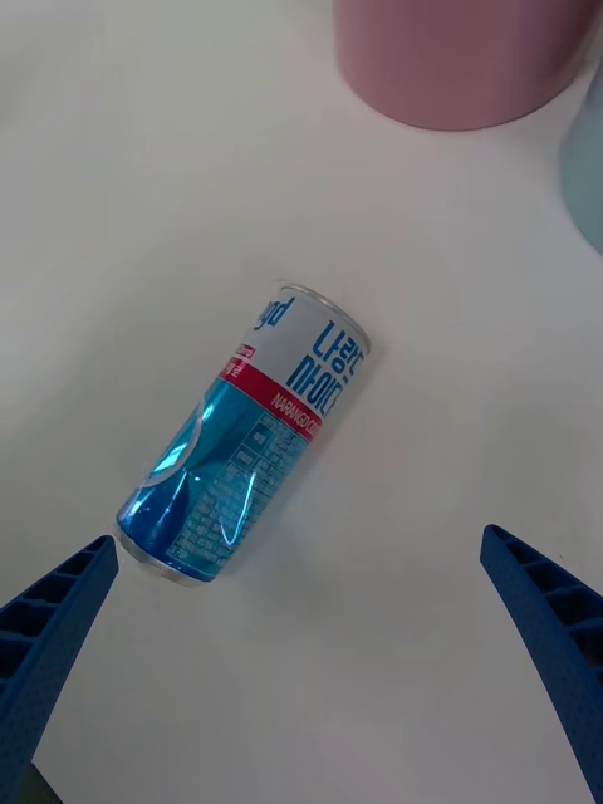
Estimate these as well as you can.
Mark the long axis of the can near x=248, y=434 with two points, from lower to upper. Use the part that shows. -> x=157, y=572 and x=335, y=304
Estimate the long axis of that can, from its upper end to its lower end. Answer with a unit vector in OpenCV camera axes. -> (-0.55, 0.83, -0.07)
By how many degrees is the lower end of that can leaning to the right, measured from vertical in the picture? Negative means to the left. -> -34
